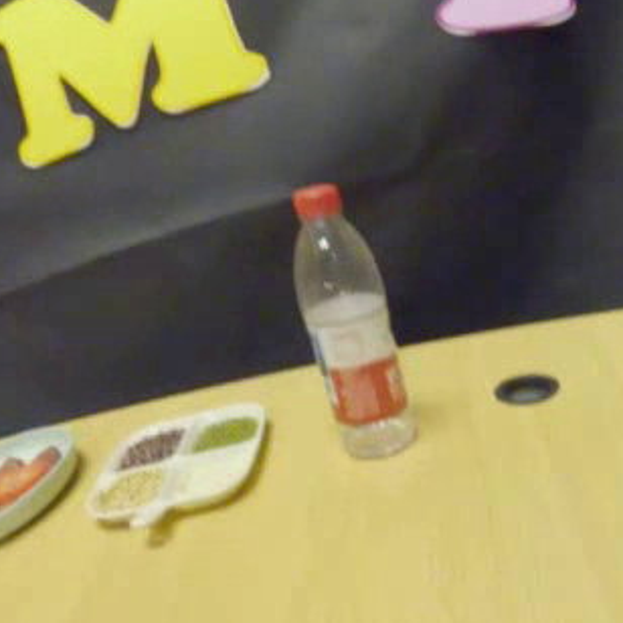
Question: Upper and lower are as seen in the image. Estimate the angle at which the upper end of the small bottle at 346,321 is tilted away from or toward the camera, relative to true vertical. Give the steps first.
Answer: Ends: upper 316,185; lower 380,457
Axis, lower to upper (right, down, forward): x=-0.22, y=-0.96, z=-0.19
Up: x=-0.28, y=-0.93, z=-0.25
Result: Away from the camera by 3°

